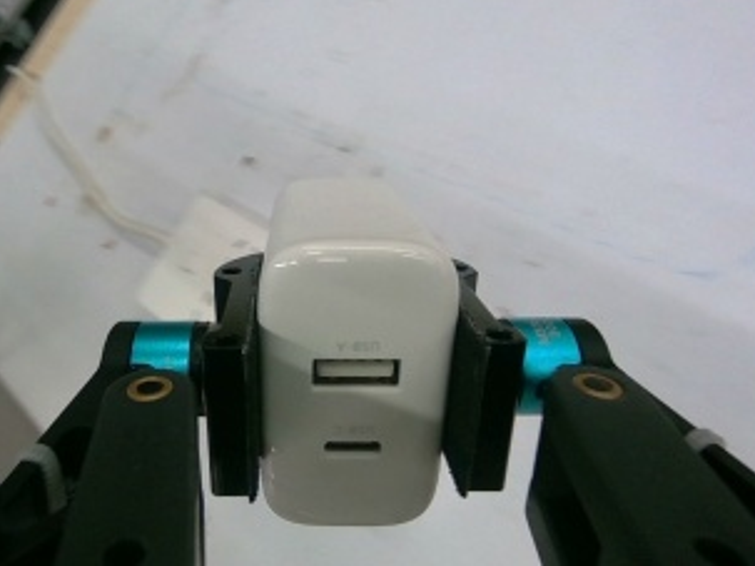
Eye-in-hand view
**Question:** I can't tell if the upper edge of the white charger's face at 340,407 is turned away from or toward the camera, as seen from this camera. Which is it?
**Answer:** Toward.

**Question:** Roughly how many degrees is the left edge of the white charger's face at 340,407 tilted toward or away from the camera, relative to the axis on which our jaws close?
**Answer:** Away by 1 degree.

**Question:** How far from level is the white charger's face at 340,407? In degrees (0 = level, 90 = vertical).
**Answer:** 45 degrees.

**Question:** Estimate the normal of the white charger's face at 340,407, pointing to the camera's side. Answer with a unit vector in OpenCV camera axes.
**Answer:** x=0.15, y=0.34, z=-0.93

